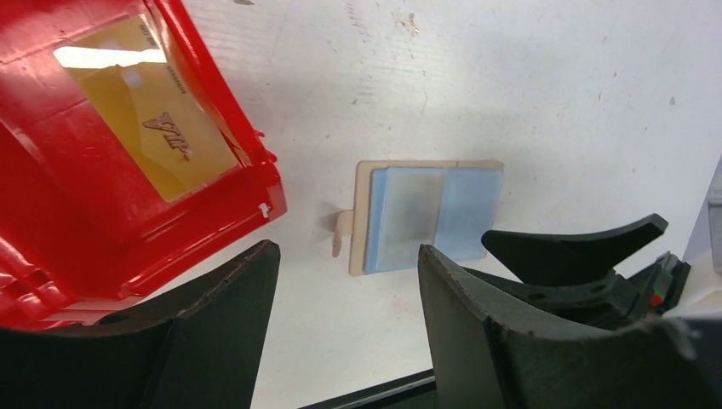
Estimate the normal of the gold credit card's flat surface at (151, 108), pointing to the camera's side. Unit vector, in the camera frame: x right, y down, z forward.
(0.42, 0.29, -0.86)
